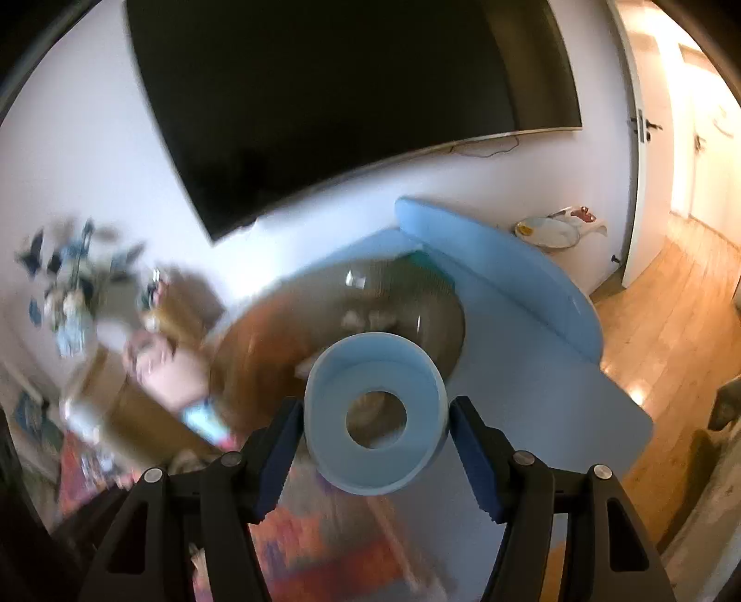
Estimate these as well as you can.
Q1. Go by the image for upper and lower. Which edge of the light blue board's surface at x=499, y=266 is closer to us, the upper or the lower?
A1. Upper

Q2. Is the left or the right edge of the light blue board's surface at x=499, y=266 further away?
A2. Left

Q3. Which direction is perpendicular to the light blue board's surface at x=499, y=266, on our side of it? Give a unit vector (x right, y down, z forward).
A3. x=-0.88, y=0.44, z=-0.18

